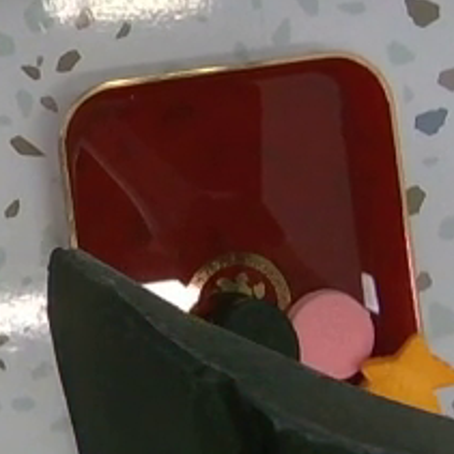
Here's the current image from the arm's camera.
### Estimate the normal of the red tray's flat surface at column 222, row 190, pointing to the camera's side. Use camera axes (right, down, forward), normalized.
[0.46, 0.12, -0.88]

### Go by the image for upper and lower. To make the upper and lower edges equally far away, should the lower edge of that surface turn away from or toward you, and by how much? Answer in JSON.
{"turn": "toward", "degrees": 5}

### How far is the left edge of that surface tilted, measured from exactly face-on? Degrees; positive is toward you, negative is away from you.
27

